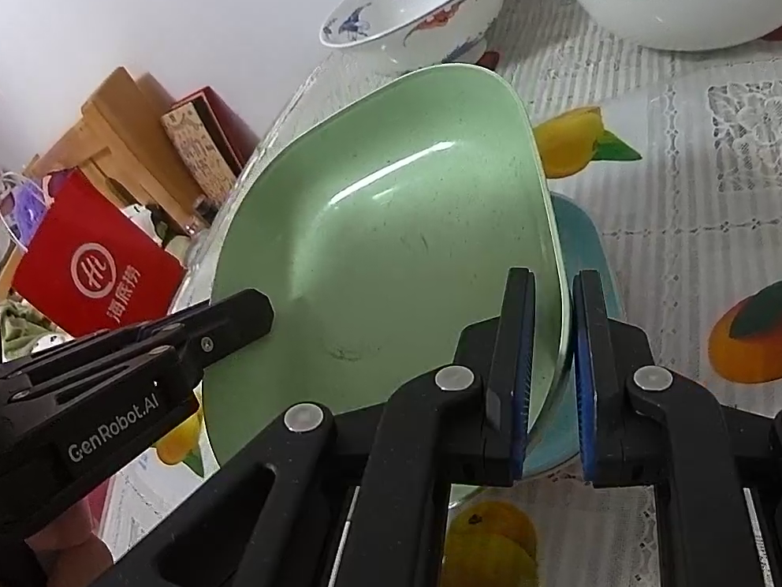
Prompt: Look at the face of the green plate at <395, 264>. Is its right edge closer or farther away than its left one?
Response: Closer

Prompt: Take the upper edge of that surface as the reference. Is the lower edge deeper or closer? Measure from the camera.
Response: Closer

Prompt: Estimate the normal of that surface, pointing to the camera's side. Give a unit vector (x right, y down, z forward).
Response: x=-0.61, y=-0.29, z=-0.74

